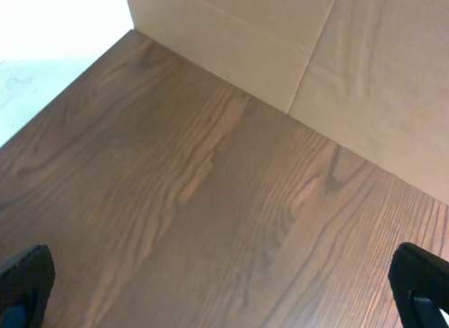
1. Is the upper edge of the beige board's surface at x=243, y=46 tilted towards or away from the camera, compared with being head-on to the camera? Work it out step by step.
Normal (right, down, forward): [-0.57, 0.75, -0.34]
Result: towards
